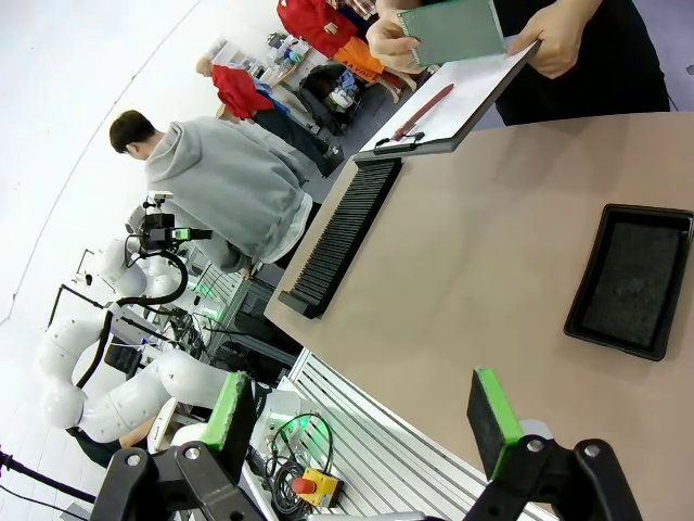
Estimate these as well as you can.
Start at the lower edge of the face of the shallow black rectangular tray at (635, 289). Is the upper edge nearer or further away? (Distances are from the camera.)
Further away
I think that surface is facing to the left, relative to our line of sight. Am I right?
Yes
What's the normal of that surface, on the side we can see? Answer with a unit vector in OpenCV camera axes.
[-0.73, -0.47, -0.49]
